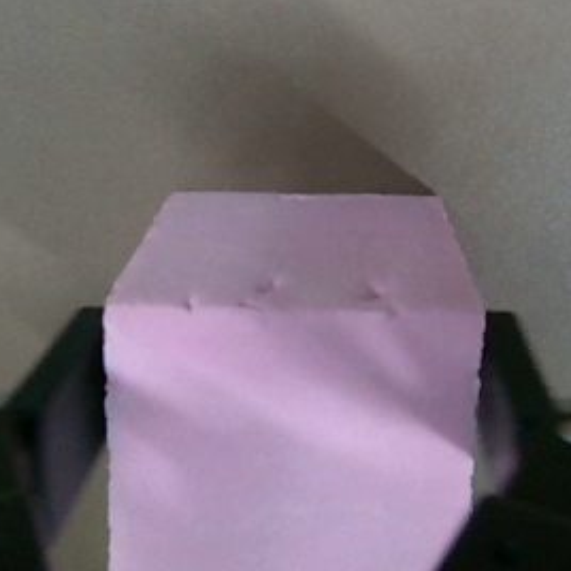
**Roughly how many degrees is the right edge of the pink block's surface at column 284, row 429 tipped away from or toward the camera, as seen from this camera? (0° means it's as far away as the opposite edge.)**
3° toward the camera

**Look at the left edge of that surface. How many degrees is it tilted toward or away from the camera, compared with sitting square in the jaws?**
2° toward the camera

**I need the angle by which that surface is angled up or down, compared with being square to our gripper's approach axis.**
3° down

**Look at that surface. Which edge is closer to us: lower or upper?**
The upper edge

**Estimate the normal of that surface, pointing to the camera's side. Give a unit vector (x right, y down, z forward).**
[-0.04, 0.39, -0.92]

